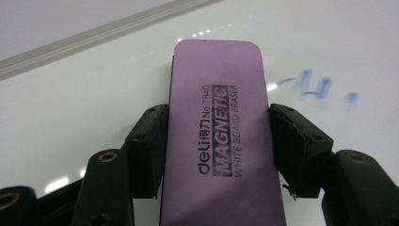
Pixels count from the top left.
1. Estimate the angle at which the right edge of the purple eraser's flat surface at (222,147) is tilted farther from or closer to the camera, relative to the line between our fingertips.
2 deg farther
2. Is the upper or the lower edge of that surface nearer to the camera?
lower
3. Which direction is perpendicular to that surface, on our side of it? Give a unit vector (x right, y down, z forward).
[0.03, -0.41, -0.91]
